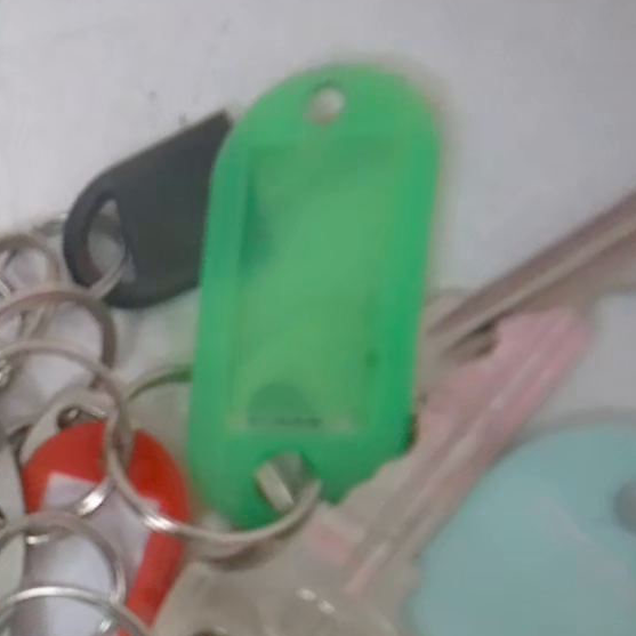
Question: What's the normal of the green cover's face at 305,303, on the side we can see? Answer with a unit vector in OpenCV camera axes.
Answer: (0.07, -0.34, -0.94)

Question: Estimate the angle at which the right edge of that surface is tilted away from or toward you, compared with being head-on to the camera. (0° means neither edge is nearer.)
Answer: 3° away

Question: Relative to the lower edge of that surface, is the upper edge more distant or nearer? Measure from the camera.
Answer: more distant

